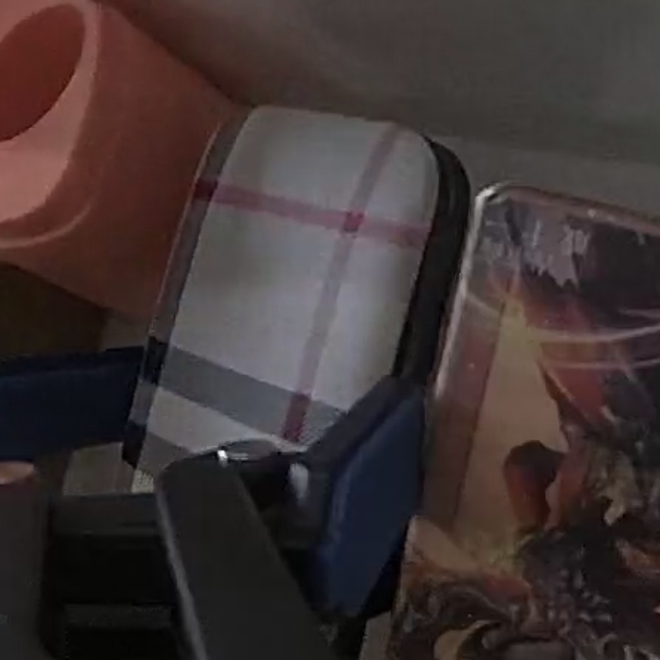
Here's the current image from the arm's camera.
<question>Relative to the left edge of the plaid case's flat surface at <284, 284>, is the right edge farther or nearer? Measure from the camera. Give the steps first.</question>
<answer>Normal (right, down, forward): [-0.50, -0.15, -0.85]
Result: Nearer.</answer>
